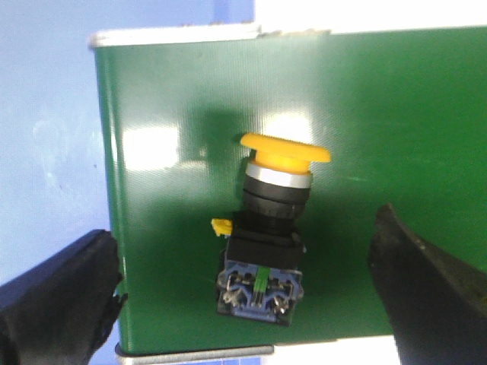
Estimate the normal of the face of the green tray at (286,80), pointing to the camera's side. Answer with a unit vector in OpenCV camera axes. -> x=0.02, y=0.14, z=-0.99
